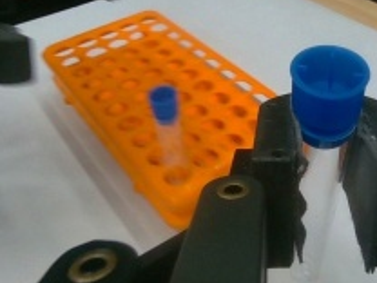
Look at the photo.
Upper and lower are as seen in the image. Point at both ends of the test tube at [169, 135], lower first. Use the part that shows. [179, 184] and [160, 86]
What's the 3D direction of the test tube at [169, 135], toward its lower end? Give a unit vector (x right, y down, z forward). [0.09, 0.62, 0.78]
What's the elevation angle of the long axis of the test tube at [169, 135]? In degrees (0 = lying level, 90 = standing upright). 83 degrees
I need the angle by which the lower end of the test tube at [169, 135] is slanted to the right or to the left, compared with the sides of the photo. 11 degrees to the right
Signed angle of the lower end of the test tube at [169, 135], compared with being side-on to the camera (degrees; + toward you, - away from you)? -51
